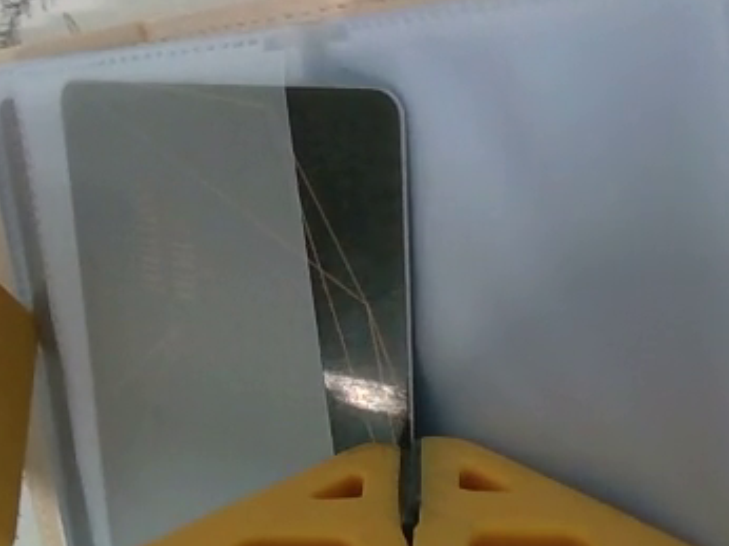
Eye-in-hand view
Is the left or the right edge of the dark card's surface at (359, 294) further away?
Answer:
The left edge.
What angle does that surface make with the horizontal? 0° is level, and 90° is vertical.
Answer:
1 degree.
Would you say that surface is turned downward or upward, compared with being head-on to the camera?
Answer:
Down.
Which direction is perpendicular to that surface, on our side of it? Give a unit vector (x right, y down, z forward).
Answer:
x=-0.67, y=0.28, z=-0.69
